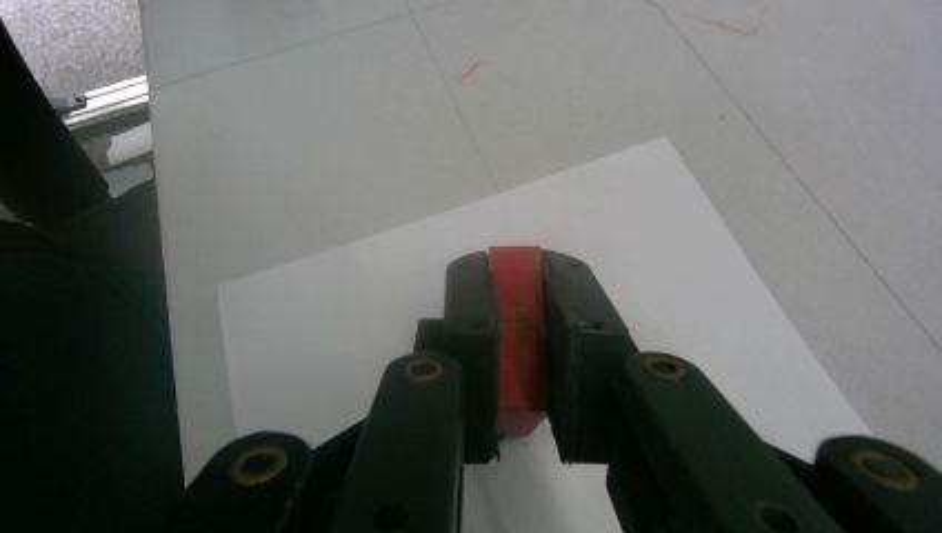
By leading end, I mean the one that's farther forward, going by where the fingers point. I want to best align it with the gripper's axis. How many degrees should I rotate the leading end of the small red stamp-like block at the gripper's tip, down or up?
turn it down by 43 degrees
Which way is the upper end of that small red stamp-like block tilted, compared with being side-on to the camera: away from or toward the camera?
away from the camera
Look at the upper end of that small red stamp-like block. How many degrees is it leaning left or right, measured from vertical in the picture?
left by 3 degrees
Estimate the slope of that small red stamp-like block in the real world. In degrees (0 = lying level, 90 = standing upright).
4 degrees
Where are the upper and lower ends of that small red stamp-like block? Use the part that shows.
516,246 and 525,436
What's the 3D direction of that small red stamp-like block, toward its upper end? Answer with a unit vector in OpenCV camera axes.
(0.01, -0.86, 0.50)
